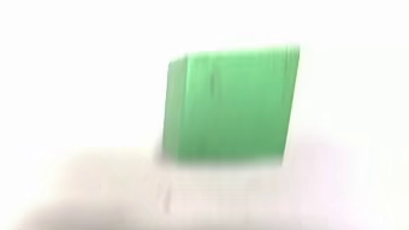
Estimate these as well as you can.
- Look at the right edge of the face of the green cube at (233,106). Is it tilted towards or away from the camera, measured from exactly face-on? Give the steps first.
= Normal (right, down, forward): (0.20, 0.08, -0.98)
Result: away
